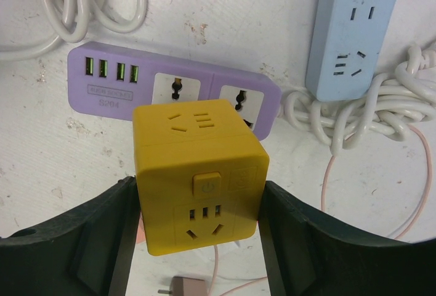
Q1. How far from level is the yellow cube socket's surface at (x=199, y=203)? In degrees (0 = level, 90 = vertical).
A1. 8 degrees

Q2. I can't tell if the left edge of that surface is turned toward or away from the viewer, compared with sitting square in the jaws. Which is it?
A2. Toward the viewer

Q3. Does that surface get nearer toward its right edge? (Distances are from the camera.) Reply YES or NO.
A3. NO

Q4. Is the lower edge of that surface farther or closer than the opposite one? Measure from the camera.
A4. Farther

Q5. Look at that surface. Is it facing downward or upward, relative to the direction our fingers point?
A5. Upward

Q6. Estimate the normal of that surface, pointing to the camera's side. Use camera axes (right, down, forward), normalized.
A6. x=0.25, y=0.51, z=-0.82

